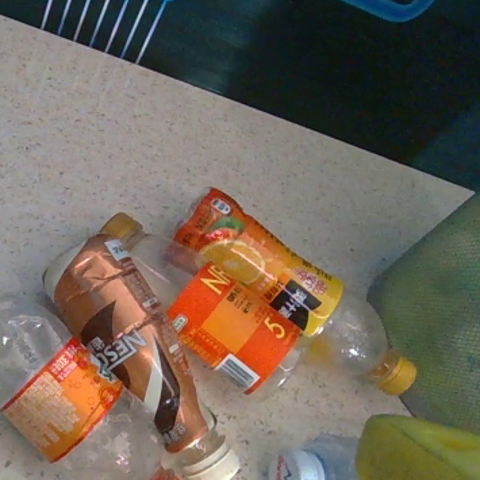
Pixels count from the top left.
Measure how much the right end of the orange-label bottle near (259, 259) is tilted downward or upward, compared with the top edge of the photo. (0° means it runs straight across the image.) down by 38 deg
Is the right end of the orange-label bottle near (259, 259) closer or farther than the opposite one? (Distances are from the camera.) farther
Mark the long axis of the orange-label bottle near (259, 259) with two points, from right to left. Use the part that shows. (331, 314) and (193, 208)
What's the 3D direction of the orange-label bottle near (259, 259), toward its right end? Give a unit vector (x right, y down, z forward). x=0.78, y=0.62, z=0.14
